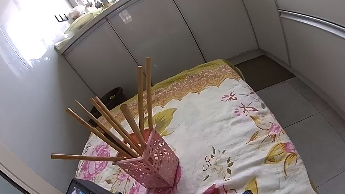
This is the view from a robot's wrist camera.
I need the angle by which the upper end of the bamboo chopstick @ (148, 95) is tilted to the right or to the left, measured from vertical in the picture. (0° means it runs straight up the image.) Left by 2 deg
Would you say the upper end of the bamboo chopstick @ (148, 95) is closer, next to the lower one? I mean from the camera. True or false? True
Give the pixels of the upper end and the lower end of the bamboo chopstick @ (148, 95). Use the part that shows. (147, 57) and (151, 133)
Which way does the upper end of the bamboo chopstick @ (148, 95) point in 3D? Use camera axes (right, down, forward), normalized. [0.00, -0.96, -0.29]
